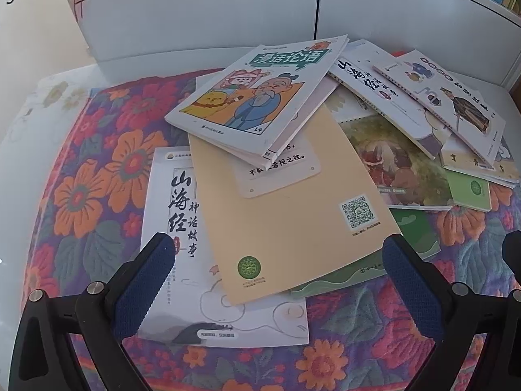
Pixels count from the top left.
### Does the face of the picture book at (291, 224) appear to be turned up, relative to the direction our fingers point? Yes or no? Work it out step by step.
Normal (right, down, forward): [-0.16, -0.37, -0.92]
Fingers: [0.05, -0.39, 0.92]
Result: yes

